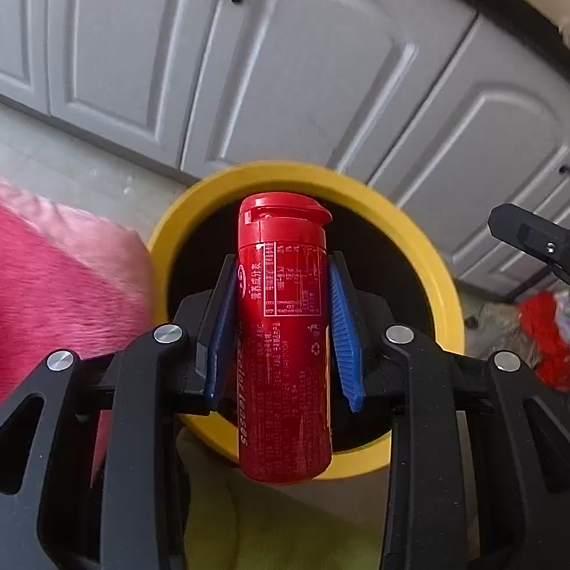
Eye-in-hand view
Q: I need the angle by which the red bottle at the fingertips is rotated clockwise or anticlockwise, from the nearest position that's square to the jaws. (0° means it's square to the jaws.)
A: 2 degrees clockwise
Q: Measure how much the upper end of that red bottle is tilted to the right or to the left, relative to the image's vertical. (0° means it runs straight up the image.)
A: 1 degree right
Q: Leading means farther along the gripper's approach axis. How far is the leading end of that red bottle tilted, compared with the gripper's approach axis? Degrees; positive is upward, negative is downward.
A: 52
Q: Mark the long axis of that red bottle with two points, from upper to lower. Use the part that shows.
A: (286,192) and (280,482)
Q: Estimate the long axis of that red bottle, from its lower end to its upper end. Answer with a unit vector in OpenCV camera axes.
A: [0.02, -0.99, 0.12]
